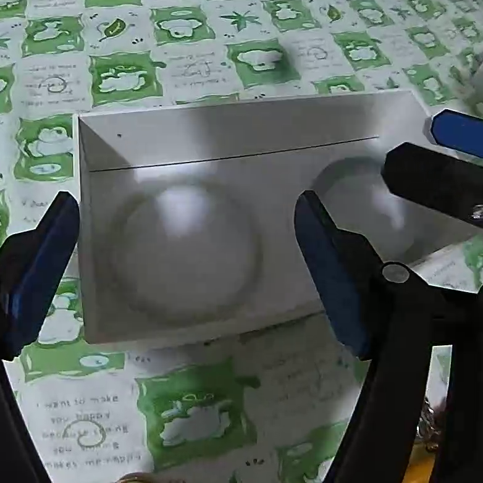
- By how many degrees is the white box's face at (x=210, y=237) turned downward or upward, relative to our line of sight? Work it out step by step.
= Normal (right, down, forward): [0.23, -0.33, -0.92]
Result: 20° up.
